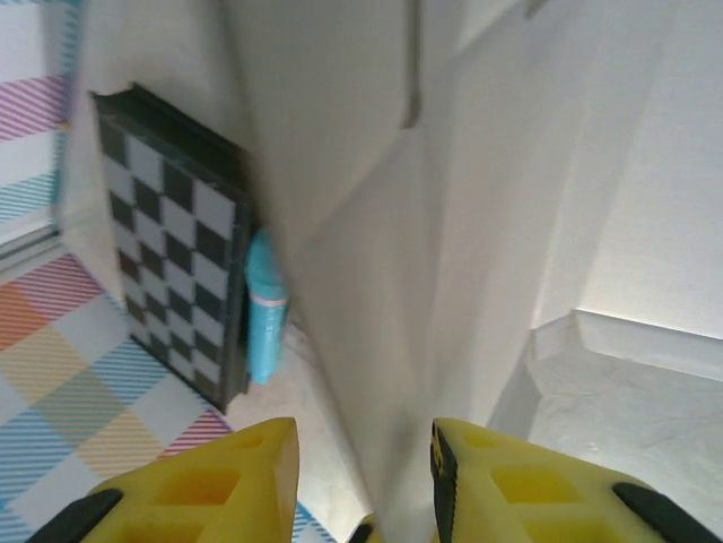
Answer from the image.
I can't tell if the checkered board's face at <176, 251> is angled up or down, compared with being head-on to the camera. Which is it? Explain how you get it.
Normal (right, down, forward): x=-0.51, y=0.50, z=-0.70
Result: Down
